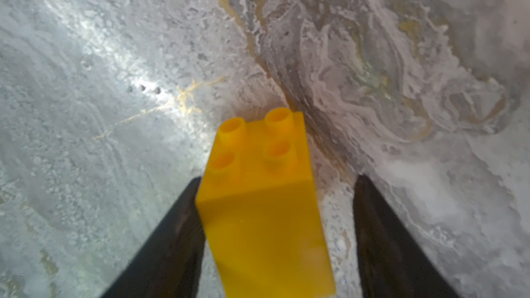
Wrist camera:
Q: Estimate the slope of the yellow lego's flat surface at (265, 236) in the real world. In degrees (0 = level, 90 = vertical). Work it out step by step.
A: Normal (right, down, forward): (-0.05, 0.57, -0.82)
Up: (-0.03, 0.58, -0.81)
Result: 1°
